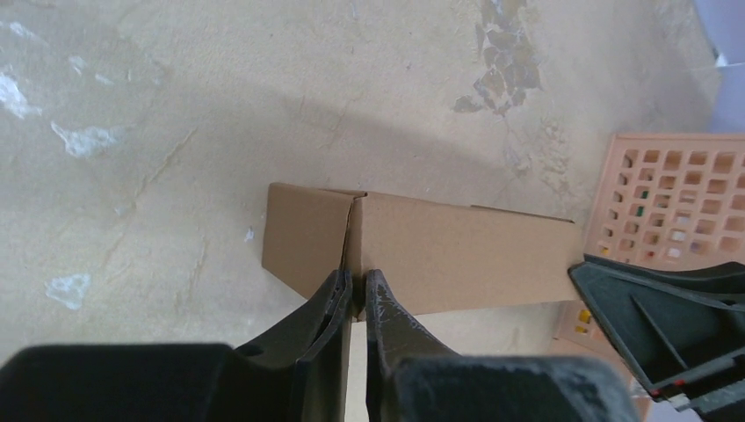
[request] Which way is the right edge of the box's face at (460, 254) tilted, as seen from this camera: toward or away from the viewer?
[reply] away
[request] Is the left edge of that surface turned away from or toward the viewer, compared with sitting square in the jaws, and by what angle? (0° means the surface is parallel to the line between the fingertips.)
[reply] 35 degrees toward
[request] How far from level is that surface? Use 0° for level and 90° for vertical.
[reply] 12 degrees
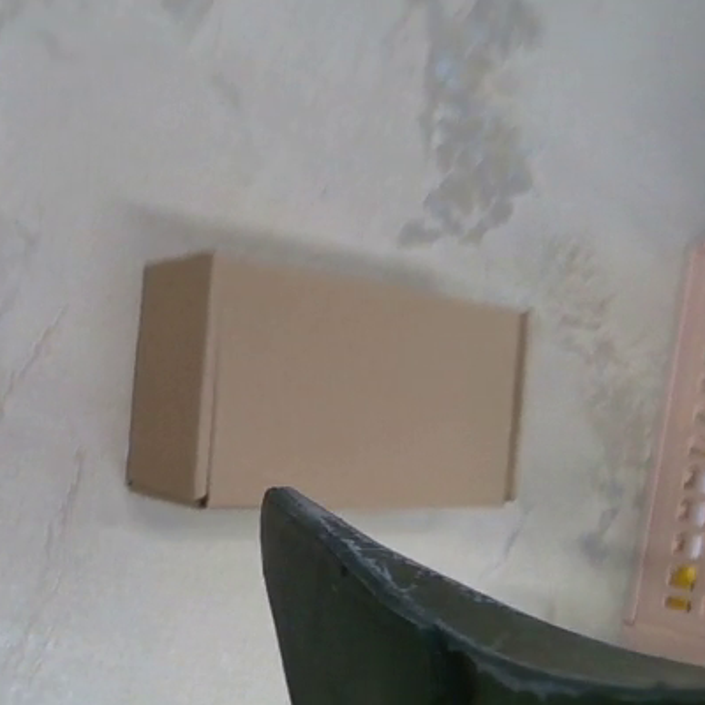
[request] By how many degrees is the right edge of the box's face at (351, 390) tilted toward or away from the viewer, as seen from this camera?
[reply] 45 degrees away
